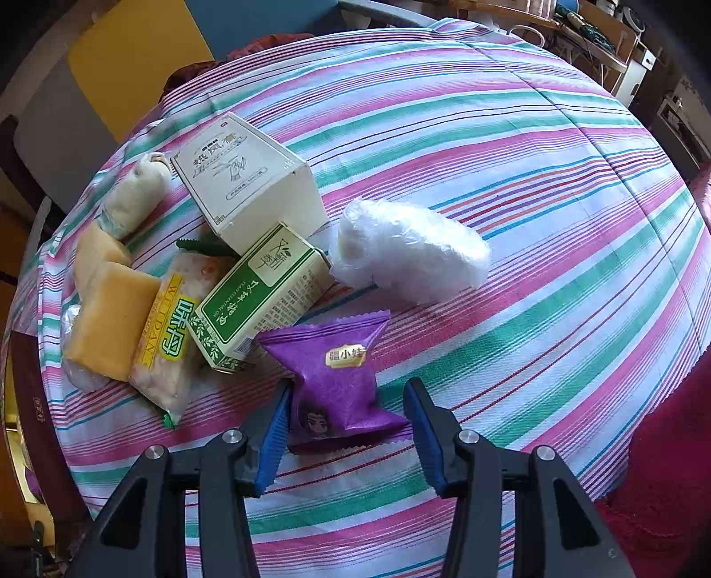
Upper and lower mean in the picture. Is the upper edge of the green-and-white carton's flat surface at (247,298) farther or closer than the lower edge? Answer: Farther.
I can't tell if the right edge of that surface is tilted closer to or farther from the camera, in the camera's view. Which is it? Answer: Closer to the camera.
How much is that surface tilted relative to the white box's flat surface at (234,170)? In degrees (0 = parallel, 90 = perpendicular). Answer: 1 degree.
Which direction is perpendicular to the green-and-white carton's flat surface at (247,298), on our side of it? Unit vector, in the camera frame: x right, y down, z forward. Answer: x=-0.13, y=-0.32, z=-0.94
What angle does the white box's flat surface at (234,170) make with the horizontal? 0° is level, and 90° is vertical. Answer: 1 degree.
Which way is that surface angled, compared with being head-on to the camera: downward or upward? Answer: Upward.
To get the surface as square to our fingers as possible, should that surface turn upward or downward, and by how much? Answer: Turn it downward by 30 degrees.
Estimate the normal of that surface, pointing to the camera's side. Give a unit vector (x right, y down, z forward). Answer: x=-0.10, y=-0.33, z=-0.94
